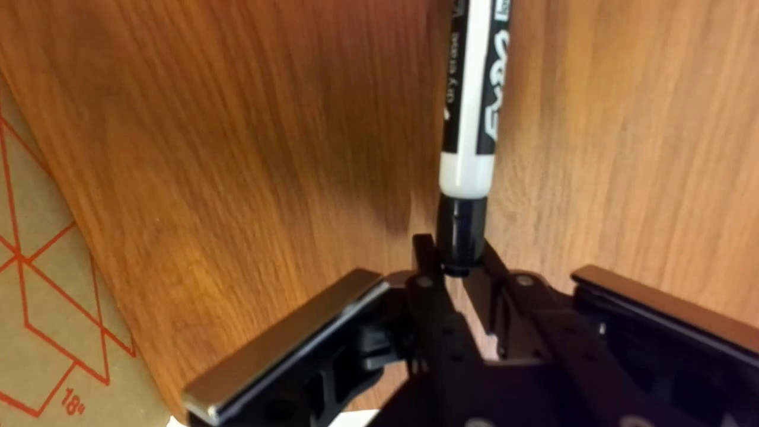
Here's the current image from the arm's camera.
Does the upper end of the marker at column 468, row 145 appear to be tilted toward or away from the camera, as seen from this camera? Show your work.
Ends: upper column 485, row 0; lower column 454, row 275
Axis, lower to upper (right, down, forward): (0.03, -0.91, -0.40)
Result: Toward
